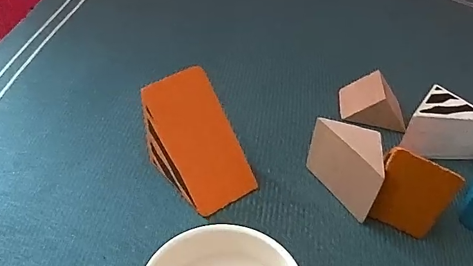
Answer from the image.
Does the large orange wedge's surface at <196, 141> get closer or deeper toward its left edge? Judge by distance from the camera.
closer
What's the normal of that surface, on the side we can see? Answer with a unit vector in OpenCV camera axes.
[0.40, -0.13, -0.91]
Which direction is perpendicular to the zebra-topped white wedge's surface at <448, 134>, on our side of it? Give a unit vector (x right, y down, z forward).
[0.15, 0.61, -0.78]
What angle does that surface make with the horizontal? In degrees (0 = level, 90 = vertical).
87°
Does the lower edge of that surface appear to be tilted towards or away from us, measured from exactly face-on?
away
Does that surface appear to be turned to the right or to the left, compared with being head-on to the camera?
right
